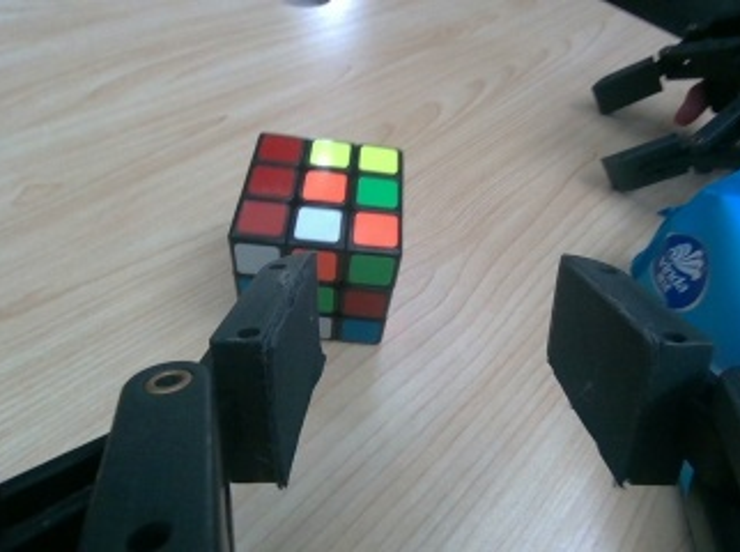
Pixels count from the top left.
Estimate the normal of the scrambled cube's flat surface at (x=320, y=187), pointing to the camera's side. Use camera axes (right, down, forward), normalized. [0.10, -0.61, -0.79]
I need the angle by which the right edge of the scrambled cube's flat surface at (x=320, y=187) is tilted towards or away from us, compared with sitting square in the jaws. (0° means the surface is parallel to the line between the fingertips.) 8° away from us
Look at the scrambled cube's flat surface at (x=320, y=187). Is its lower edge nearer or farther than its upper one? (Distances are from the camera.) Nearer
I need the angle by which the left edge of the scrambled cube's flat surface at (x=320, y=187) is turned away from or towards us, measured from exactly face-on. 3° towards us
